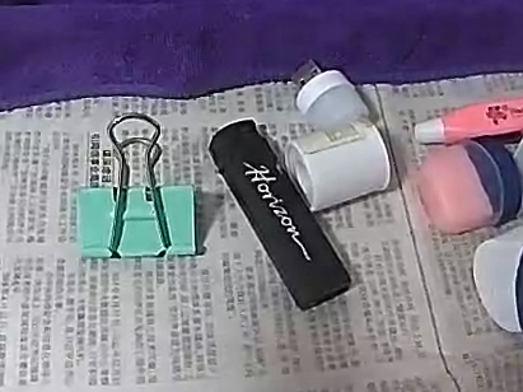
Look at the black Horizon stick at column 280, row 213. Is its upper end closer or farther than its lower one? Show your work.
Ends: upper column 228, row 124; lower column 332, row 301
Axis, lower to upper (right, down, forward): (-0.45, -0.79, 0.41)
Result: Farther
